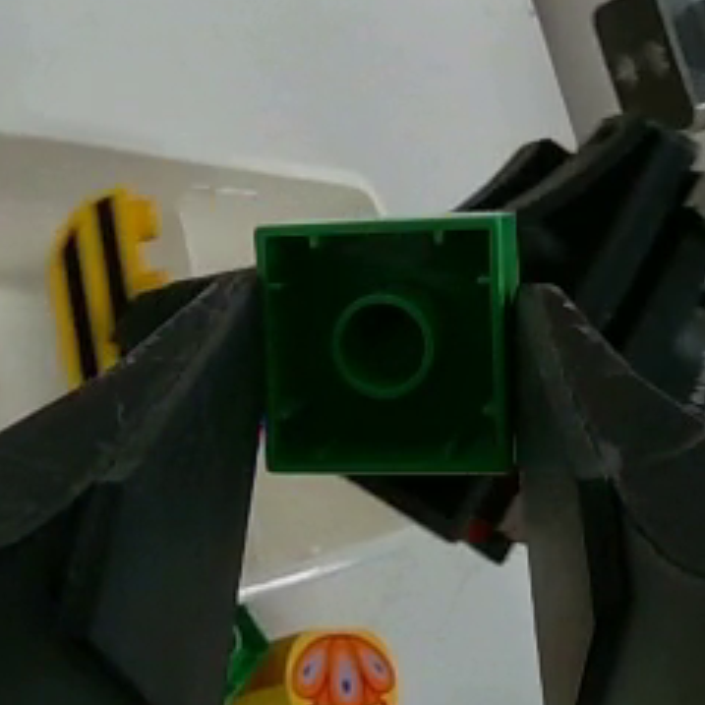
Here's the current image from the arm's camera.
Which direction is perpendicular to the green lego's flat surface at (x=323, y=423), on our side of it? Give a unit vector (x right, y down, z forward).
(-0.18, 0.12, -0.98)
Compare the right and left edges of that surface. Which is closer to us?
the right edge
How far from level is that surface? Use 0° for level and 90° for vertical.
68 degrees
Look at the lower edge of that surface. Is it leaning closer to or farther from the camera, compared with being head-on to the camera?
farther from the camera
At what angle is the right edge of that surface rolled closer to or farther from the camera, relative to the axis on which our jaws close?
6 degrees closer to the camera
